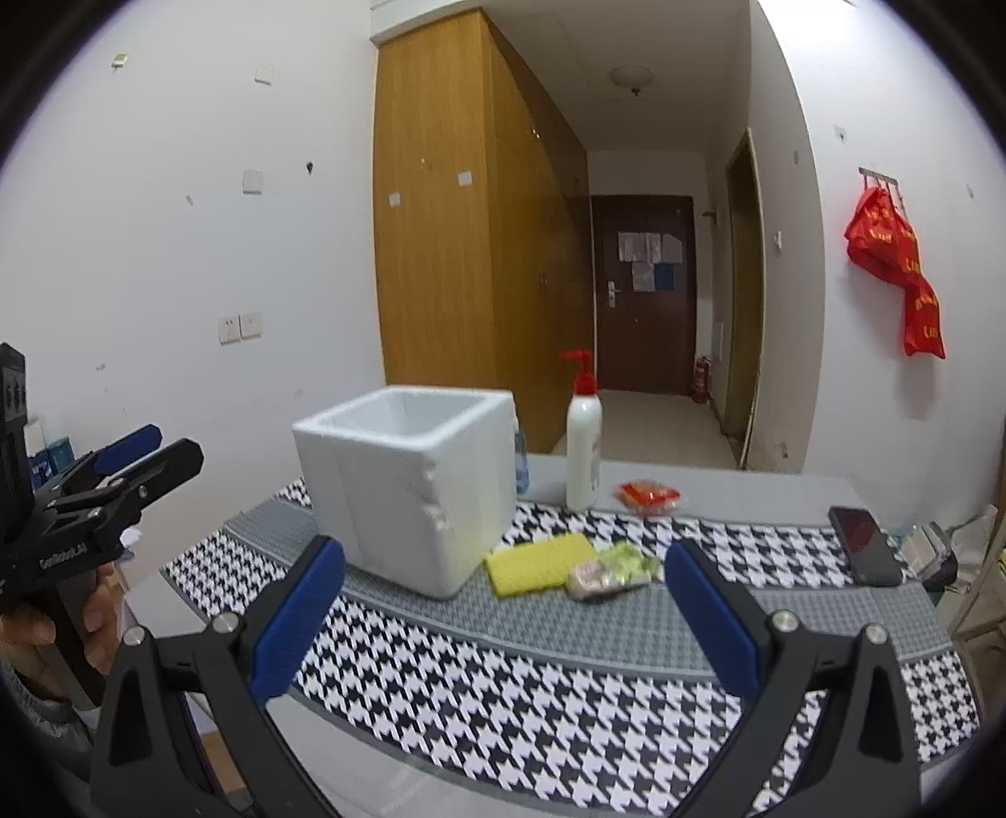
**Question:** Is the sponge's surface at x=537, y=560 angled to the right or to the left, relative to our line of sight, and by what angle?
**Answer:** left by 1°

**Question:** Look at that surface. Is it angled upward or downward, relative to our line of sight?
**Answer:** up

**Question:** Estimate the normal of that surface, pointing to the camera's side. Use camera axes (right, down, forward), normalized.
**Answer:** [-0.05, -0.96, -0.29]

